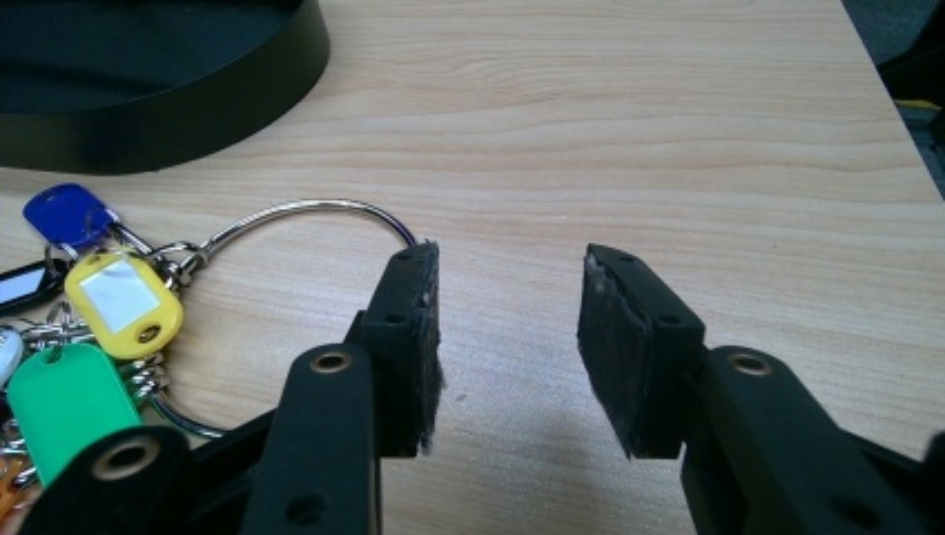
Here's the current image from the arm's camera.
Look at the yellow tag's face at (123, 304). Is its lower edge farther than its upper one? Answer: no
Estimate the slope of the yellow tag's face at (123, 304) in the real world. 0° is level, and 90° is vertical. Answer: 3°
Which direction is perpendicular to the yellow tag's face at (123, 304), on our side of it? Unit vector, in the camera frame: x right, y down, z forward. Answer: [-0.01, -0.60, -0.80]
